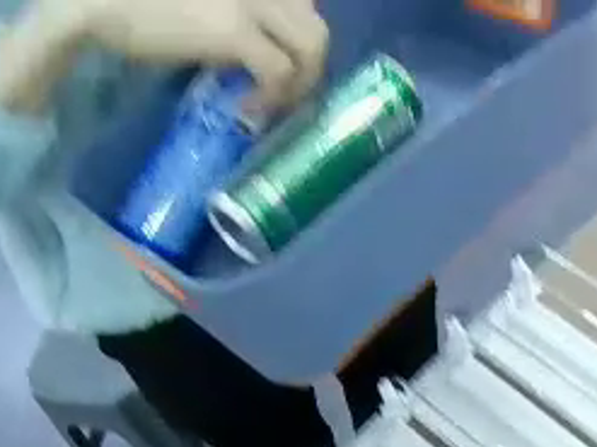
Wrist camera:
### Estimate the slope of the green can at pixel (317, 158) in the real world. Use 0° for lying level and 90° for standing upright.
1°

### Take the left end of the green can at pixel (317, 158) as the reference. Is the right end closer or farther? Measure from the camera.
farther

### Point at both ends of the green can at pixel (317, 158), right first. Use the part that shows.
(414, 80) and (225, 241)

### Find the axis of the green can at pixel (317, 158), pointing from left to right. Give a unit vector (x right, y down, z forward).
x=0.70, y=-0.65, z=0.30

